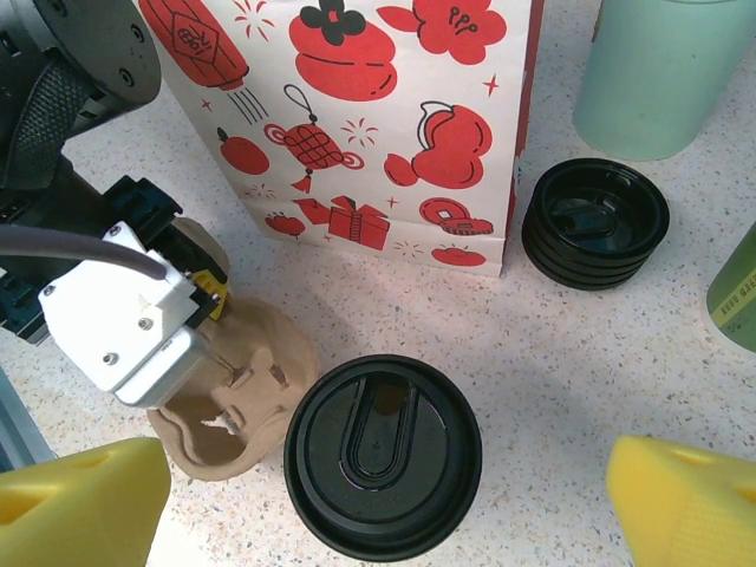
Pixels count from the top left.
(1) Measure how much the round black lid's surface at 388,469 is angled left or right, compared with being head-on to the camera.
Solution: 7° left.
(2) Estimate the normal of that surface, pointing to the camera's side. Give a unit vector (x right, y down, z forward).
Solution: (-0.13, -0.48, -0.87)
